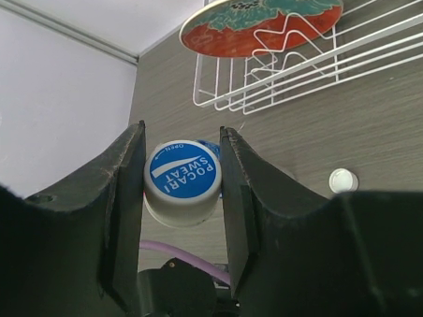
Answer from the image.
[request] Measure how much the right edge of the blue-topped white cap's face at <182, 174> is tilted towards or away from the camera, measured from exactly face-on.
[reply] away by 4°
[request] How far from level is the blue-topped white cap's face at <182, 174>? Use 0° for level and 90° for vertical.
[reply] 58°
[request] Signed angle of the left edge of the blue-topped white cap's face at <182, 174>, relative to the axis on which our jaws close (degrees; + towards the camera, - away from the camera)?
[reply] 4
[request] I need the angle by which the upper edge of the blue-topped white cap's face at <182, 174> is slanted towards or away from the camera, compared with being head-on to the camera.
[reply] away by 34°
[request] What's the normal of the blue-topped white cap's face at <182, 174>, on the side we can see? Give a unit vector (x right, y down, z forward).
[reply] x=0.12, y=-0.59, z=-0.80
